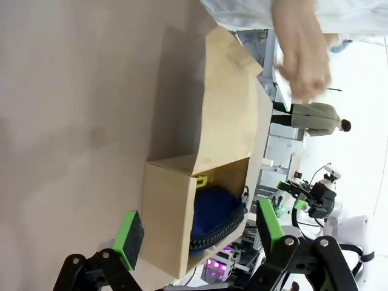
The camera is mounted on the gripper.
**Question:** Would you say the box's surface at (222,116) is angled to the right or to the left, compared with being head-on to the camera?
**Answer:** Right

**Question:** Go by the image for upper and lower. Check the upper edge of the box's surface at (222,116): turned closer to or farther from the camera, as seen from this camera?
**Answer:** Closer

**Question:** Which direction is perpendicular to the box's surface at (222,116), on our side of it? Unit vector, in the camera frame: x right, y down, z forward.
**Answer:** (0.83, 0.17, -0.53)

